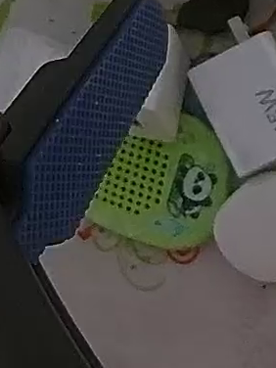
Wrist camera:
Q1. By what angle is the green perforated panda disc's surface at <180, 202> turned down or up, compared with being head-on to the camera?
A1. down by 3 degrees

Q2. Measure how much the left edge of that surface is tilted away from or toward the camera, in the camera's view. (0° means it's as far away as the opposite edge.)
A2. away by 23 degrees

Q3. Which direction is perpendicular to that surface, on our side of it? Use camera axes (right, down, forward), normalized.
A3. x=-0.45, y=0.01, z=-0.89

